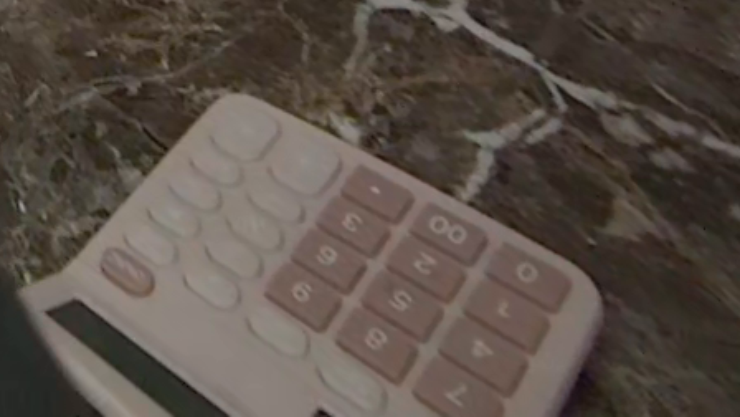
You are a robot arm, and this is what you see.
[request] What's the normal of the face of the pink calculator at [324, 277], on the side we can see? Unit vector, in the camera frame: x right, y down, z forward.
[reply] [0.02, -0.72, -0.70]
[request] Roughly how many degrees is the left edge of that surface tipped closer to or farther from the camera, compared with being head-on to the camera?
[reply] 1 deg closer to the camera
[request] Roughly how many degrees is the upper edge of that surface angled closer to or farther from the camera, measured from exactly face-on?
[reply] 43 deg farther from the camera
